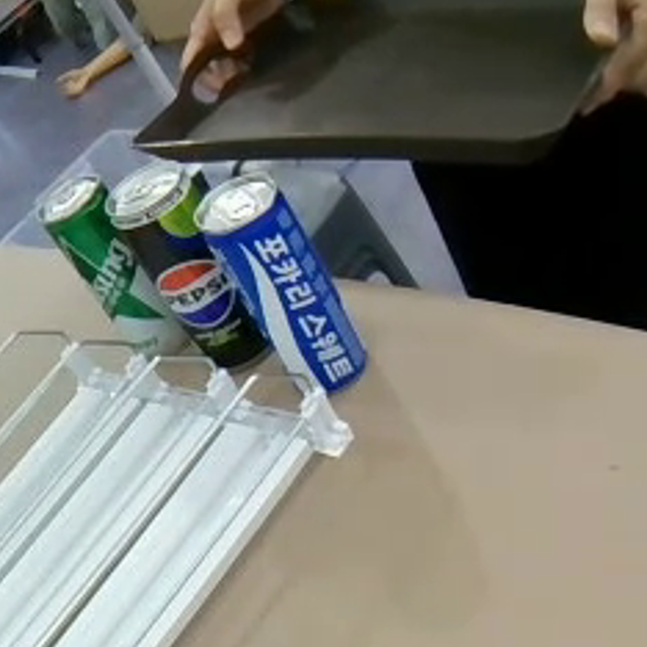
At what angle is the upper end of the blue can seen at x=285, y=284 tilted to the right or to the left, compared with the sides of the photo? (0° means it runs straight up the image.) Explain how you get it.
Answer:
Ends: upper x=225, y=181; lower x=341, y=389
Result: 29 degrees left
